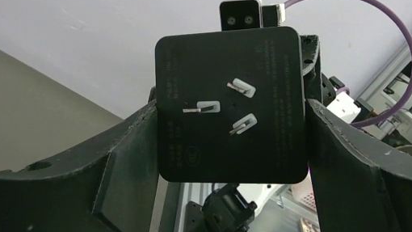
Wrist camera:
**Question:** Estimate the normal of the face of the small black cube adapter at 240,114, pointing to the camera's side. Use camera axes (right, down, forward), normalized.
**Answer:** x=-0.22, y=0.14, z=-0.97

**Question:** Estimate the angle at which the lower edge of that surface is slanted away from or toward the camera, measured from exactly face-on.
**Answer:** 8 degrees away from the camera.

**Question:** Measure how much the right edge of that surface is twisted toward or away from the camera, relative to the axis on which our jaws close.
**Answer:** 7 degrees toward the camera.

